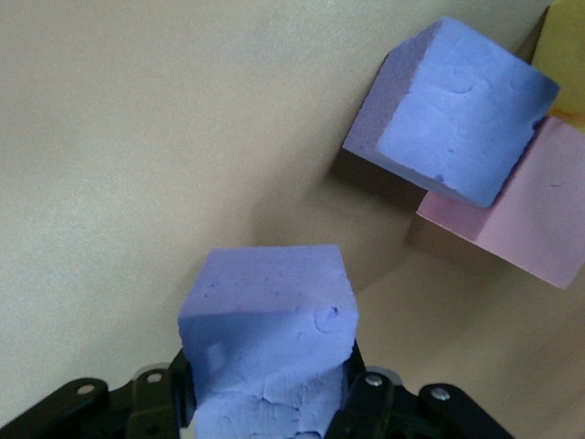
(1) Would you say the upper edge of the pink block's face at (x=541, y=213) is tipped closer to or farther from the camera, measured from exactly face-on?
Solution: closer to the camera
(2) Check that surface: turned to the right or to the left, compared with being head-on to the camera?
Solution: to the right
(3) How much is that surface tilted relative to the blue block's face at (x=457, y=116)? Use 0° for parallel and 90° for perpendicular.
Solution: 1 degree
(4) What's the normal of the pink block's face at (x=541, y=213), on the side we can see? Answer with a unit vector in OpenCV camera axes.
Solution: x=0.12, y=0.23, z=-0.97
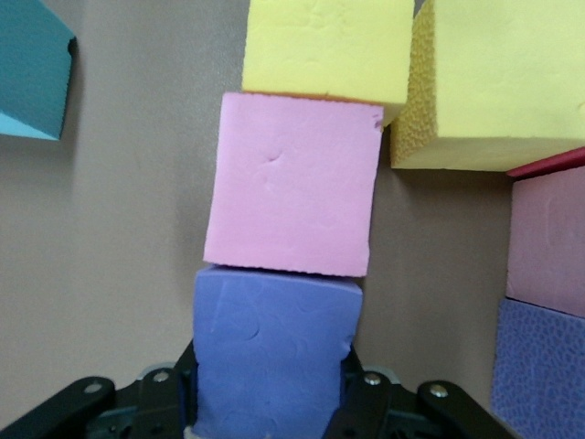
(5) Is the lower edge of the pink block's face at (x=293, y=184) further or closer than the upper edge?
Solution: closer
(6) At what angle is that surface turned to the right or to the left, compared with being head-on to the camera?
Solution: 3 degrees to the right
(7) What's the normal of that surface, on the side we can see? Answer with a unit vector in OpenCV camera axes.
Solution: x=0.04, y=-0.10, z=-0.99
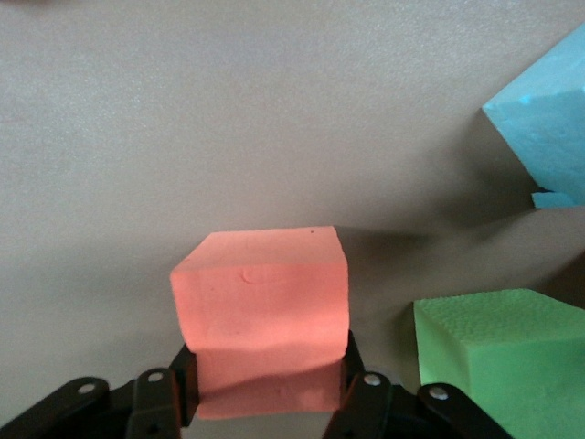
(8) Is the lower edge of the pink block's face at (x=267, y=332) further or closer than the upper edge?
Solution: further
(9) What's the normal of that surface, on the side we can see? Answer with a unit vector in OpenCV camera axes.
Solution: x=0.00, y=0.23, z=-0.97
